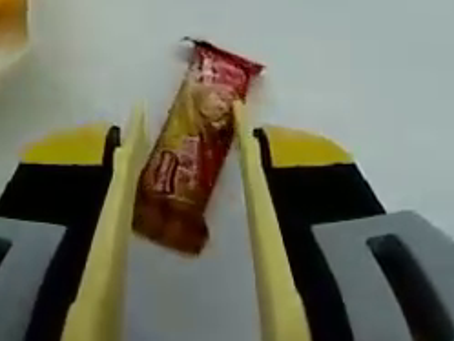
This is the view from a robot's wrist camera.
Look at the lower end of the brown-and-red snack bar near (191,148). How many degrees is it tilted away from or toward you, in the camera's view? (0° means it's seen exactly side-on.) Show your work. Ends: lower (155,246); upper (225,48)
Axis, upper to lower (right, down, forward): x=-0.29, y=0.95, z=-0.08
Result: 7° toward me
